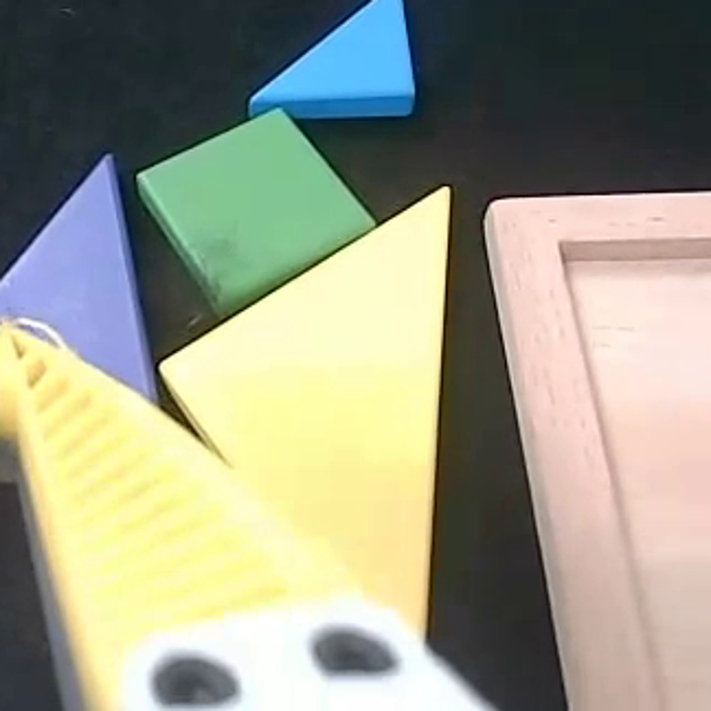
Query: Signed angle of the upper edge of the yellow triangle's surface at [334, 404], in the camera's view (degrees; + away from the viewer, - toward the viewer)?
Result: 20
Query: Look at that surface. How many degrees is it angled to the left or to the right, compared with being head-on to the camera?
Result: Right by 6°
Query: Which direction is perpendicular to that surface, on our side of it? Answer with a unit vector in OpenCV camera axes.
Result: (0.12, -0.39, -0.91)
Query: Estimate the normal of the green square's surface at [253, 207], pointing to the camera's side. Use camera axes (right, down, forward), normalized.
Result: (0.12, -0.38, -0.92)
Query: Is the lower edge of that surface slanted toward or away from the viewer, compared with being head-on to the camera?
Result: Toward
